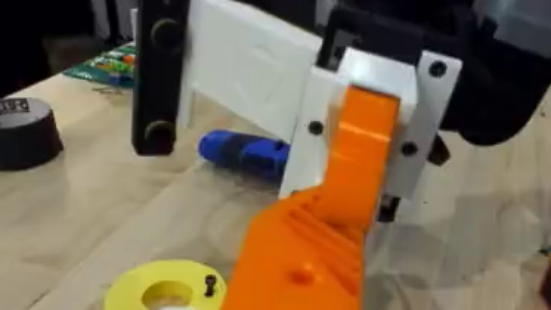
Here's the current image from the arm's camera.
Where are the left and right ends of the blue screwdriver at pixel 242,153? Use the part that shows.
198,141 and 285,164
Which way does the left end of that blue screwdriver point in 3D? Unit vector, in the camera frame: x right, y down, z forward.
x=-0.88, y=-0.22, z=0.41
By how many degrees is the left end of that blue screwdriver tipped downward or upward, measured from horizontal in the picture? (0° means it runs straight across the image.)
15 deg up
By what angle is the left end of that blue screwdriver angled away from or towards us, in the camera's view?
28 deg away
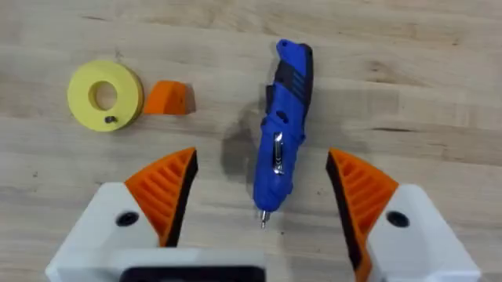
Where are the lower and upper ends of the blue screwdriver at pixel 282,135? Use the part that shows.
264,228 and 301,41
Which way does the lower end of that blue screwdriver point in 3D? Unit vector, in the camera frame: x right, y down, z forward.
x=-0.19, y=0.98, z=0.03
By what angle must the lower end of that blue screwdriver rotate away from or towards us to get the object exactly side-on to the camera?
0 deg
